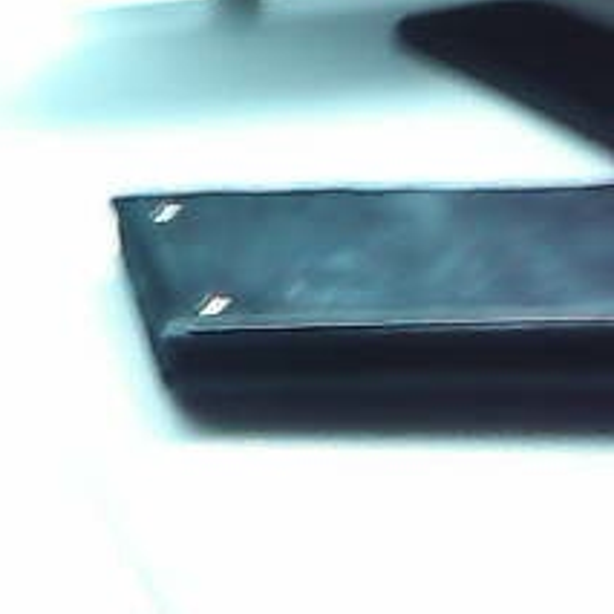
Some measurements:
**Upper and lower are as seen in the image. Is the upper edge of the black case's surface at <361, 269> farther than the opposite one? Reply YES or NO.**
YES

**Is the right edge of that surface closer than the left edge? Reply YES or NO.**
NO

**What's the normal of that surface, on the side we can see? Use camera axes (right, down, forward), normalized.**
(0.12, -0.83, -0.55)

